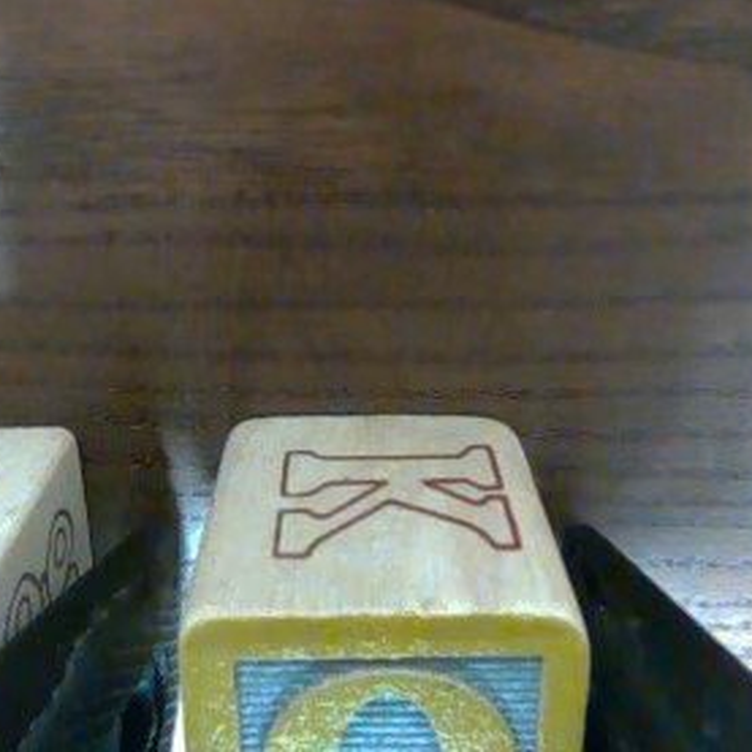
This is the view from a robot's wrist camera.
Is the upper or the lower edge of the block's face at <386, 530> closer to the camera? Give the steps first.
Normal (right, down, forward): [0.00, -0.89, -0.46]
Result: the lower edge
